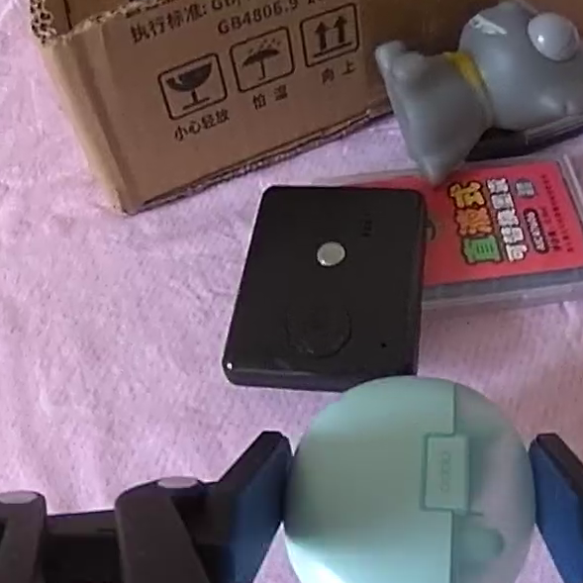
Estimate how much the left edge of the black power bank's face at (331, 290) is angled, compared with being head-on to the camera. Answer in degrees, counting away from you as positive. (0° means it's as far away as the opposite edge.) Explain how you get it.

Normal (right, down, forward): x=-0.14, y=-0.58, z=-0.80
Result: 7

